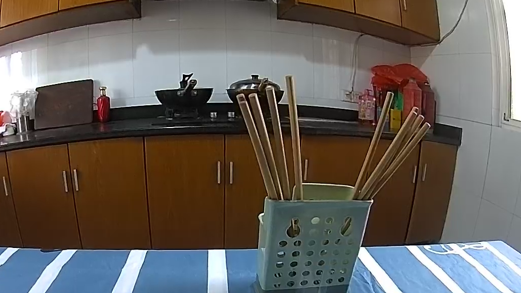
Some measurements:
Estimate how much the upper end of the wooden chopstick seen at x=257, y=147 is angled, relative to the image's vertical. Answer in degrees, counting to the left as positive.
18
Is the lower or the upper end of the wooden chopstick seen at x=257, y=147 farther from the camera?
Lower.
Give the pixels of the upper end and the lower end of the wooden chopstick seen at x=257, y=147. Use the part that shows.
x=239, y=94 and x=273, y=200
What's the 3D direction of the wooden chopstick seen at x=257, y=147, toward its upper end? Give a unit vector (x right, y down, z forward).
(-0.25, -0.84, -0.48)
